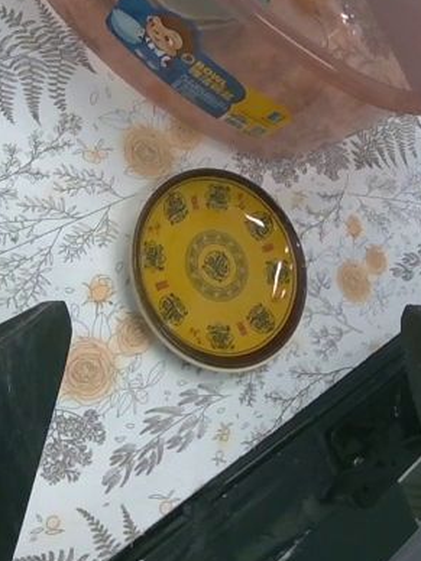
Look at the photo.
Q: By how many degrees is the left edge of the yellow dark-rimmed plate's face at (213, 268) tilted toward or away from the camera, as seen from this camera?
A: 32 degrees toward
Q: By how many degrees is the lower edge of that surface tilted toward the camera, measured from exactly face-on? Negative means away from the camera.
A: 15
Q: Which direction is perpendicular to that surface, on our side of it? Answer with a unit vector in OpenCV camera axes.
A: x=0.51, y=-0.20, z=-0.84
